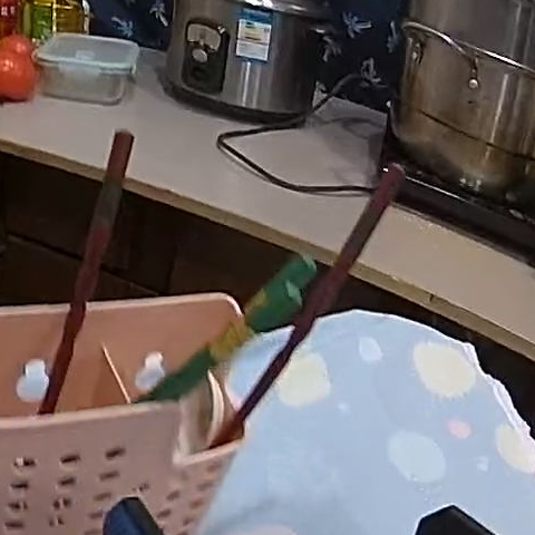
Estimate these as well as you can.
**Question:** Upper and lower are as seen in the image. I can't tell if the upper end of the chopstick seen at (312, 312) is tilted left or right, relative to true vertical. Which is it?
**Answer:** Right

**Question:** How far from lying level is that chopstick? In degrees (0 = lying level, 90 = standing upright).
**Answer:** 64°

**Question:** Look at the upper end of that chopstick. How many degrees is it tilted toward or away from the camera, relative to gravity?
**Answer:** Away from the camera by 23°

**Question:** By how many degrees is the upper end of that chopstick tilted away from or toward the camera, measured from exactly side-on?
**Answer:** Toward the camera by 10°

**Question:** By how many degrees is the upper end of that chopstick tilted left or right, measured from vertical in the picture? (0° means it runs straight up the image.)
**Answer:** Right by 33°

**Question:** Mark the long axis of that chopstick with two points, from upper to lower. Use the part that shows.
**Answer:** (398, 164) and (213, 452)

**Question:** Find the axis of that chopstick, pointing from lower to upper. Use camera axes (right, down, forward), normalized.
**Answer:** x=0.54, y=-0.83, z=-0.15

